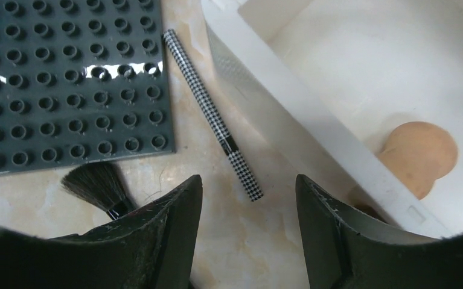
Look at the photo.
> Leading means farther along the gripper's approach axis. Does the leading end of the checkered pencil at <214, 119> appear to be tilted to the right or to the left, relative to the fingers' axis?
Left
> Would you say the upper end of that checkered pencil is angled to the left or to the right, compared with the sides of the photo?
Left
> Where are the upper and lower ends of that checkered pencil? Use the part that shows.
<166, 30> and <258, 199>
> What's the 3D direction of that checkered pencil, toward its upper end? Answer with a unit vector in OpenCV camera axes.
(-0.48, -0.88, 0.04)
